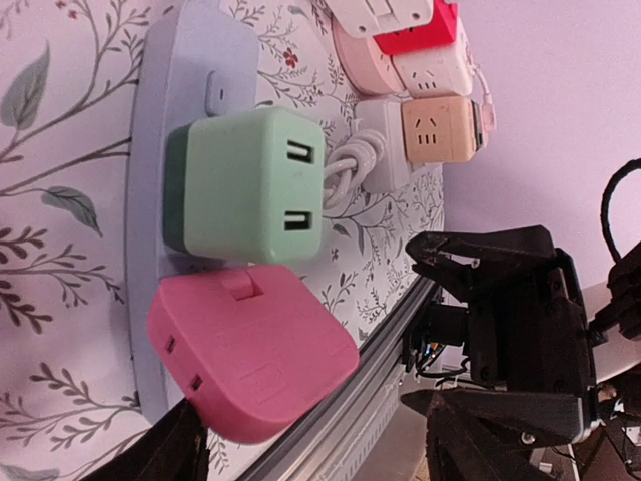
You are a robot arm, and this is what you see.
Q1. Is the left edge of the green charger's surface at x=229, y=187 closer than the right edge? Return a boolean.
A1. false

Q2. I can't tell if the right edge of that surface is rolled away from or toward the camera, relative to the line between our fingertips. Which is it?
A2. toward

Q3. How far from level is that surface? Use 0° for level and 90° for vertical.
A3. 87 deg

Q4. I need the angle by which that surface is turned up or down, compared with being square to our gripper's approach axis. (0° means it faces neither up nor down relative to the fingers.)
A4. up by 21 deg

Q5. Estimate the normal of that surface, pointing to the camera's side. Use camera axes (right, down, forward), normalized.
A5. x=-0.48, y=0.07, z=-0.87

